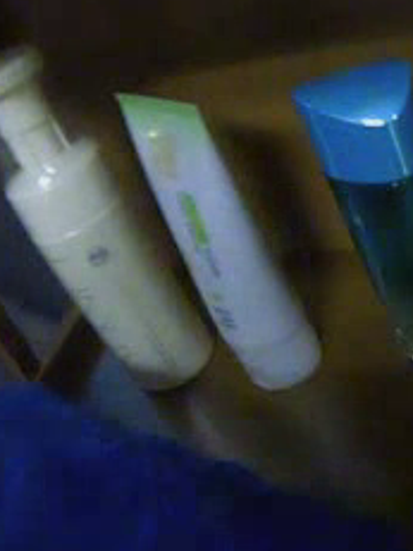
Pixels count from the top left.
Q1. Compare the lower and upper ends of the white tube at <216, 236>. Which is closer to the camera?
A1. The upper end.

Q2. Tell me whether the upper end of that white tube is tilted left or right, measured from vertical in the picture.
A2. Left.

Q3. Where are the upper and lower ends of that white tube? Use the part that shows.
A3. <147, 85> and <296, 384>

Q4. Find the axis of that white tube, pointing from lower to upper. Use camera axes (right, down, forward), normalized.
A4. (-0.40, -0.79, -0.46)

